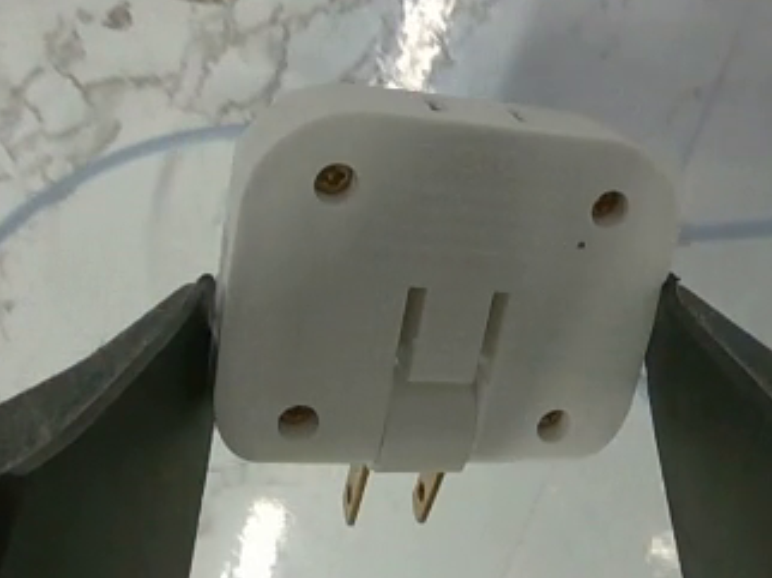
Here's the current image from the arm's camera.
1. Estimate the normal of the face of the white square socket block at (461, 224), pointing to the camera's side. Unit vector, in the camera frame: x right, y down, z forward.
x=0.14, y=0.47, z=-0.87
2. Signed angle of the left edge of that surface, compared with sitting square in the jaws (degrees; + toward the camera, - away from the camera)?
11
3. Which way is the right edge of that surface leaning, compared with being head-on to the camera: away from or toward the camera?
away from the camera
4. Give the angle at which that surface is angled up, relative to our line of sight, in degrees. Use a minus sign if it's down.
-25
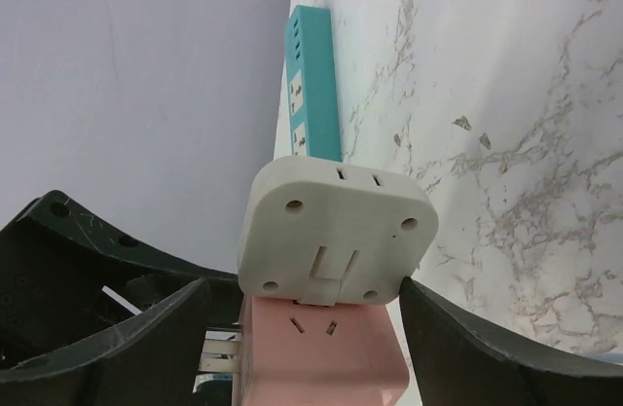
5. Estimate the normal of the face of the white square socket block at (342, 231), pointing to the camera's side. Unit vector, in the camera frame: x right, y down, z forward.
x=0.09, y=0.59, z=-0.80
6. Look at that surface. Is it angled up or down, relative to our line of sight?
down
